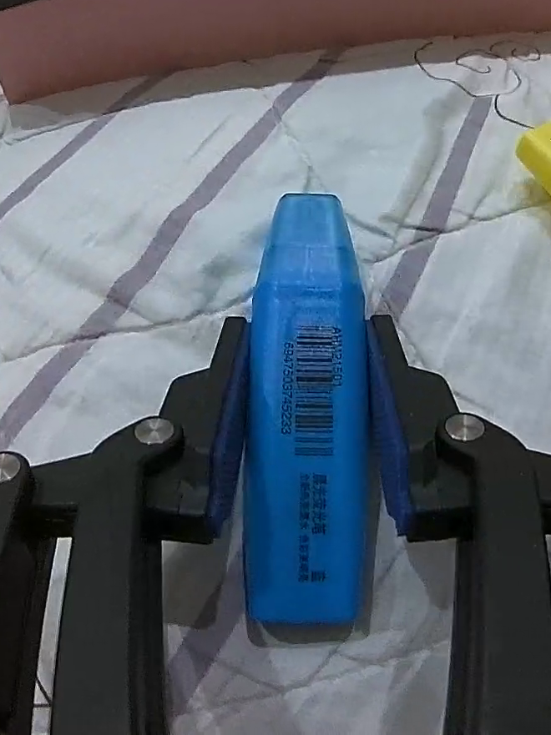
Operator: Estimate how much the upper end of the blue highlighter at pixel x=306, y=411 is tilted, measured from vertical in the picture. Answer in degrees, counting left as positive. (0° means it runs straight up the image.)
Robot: -2
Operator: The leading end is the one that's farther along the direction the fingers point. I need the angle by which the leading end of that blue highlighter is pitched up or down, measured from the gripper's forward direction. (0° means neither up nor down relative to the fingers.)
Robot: 41° up
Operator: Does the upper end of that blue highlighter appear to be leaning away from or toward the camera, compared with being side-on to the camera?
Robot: Away
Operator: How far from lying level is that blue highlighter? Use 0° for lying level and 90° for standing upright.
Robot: 10°
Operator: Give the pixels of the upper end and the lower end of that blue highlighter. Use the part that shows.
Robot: x=312, y=194 and x=299, y=624
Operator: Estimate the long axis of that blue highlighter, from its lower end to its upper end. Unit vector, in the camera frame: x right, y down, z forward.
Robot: (0.05, -0.96, 0.26)
